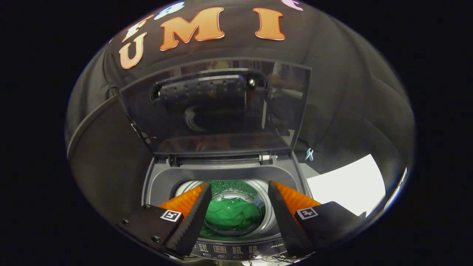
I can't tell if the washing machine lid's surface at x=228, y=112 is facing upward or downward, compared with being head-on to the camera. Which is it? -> Down
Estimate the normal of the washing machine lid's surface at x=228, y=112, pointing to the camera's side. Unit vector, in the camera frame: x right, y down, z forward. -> (0.03, 0.62, -0.78)
